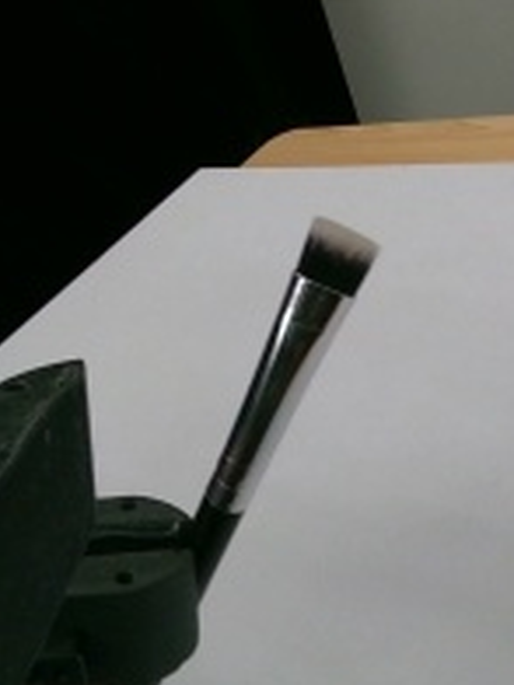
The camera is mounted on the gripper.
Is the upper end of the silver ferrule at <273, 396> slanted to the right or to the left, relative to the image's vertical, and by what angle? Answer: To the right by 25°.
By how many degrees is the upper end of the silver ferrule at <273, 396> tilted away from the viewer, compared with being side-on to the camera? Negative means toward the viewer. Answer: -25
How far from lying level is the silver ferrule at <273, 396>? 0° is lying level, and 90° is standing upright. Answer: 43°.
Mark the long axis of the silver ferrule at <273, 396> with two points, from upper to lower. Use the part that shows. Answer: <323, 285> and <221, 509>
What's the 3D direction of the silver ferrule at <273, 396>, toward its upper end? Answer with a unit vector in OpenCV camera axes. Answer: x=0.37, y=-0.86, z=-0.35
